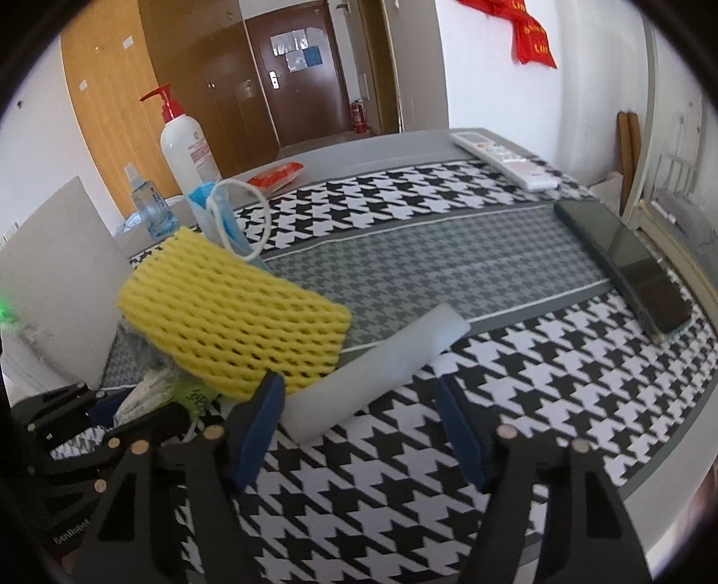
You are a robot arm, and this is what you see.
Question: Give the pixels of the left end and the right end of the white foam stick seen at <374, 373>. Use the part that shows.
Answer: <285, 429> and <460, 312>

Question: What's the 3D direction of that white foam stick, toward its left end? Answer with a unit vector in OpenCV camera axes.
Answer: (-0.82, 0.46, -0.33)

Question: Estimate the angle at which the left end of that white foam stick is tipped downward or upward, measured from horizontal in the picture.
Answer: 34° downward

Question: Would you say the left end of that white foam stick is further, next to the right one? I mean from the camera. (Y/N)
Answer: N

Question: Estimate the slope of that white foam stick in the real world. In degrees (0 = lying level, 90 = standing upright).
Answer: 4°

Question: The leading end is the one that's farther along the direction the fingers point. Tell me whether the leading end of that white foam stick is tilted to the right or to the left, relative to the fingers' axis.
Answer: To the right

